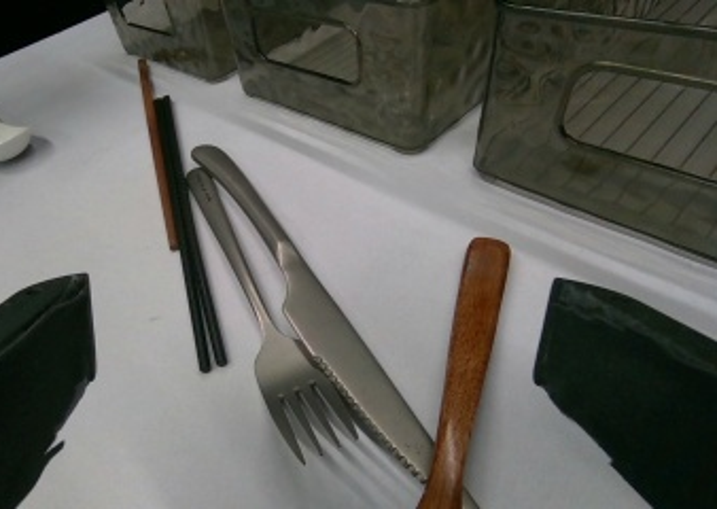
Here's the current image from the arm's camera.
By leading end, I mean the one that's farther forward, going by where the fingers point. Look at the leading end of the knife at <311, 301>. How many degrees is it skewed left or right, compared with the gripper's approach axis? 23° left
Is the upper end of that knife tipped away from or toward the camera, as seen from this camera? away
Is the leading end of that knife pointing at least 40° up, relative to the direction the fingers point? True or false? false
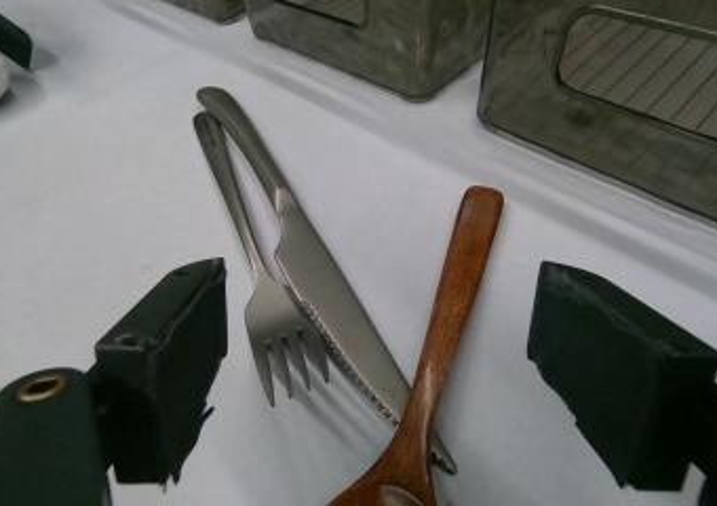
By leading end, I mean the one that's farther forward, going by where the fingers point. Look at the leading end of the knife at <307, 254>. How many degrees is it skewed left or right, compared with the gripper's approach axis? 26° left
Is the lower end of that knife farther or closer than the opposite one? closer
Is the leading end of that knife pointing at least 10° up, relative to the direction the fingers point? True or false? true
